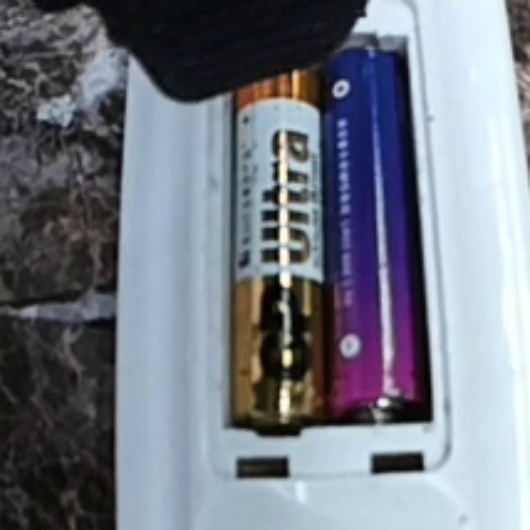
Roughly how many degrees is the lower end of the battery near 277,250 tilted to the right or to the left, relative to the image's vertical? left by 2 degrees
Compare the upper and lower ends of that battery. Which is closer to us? lower
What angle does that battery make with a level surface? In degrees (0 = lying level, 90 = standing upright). 1 degree
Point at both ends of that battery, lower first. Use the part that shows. 273,432 and 284,69
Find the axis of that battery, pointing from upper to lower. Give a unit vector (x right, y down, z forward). (-0.03, 0.95, -0.32)
